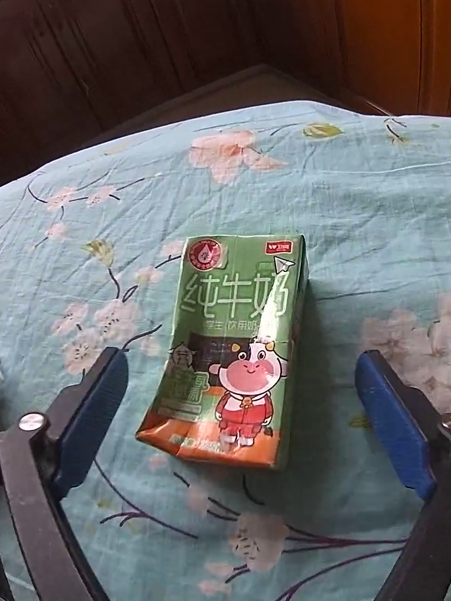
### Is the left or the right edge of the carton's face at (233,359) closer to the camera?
right

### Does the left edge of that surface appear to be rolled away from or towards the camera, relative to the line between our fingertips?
away

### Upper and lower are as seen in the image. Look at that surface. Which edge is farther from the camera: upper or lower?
upper

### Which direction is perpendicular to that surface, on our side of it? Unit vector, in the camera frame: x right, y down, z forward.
x=-0.28, y=-0.46, z=-0.84

